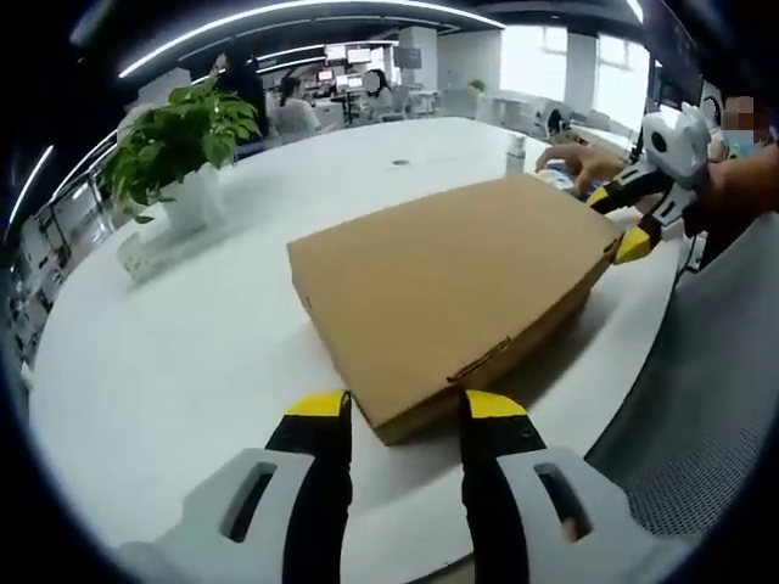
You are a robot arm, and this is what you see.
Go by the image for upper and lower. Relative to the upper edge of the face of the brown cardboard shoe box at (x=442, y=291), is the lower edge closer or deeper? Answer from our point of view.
Closer
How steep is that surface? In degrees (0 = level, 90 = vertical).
2 degrees
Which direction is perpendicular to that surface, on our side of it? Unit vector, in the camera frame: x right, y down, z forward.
x=-0.05, y=-0.66, z=-0.75
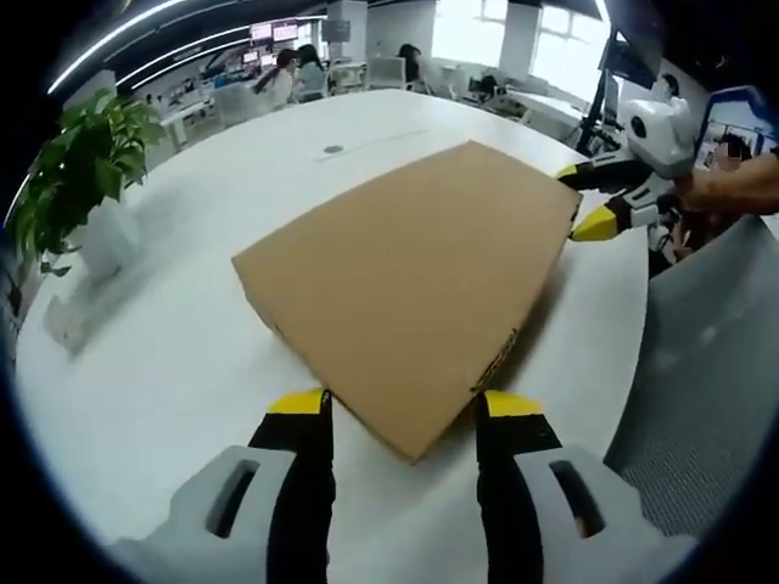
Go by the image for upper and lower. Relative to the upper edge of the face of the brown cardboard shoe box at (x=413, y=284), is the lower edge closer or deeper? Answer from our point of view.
Closer
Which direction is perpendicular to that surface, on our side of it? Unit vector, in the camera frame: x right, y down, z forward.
x=0.03, y=-0.57, z=-0.82
